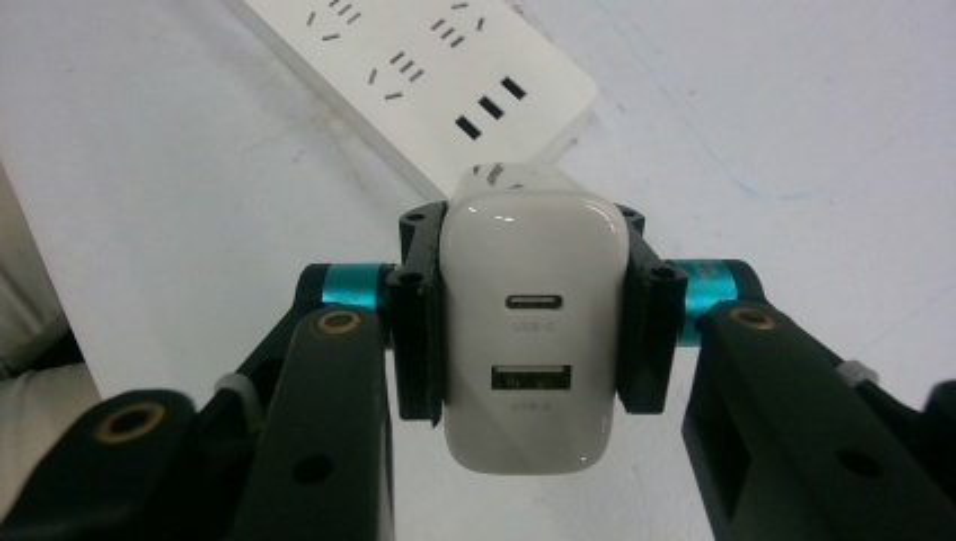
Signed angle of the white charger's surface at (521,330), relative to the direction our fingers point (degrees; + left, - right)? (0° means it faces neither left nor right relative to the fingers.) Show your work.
Normal (right, down, forward): (-0.04, 0.25, -0.97)
Fingers: (-0.01, -0.31, 0.95)
Result: 3
